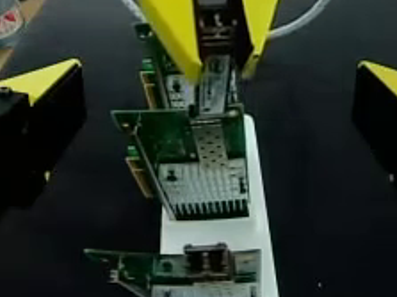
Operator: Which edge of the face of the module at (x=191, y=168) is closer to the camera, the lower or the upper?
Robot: Upper.
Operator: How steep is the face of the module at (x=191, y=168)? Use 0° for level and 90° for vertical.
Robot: 87 degrees.
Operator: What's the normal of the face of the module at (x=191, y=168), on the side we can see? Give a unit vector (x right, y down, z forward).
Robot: (0.00, 0.80, -0.60)
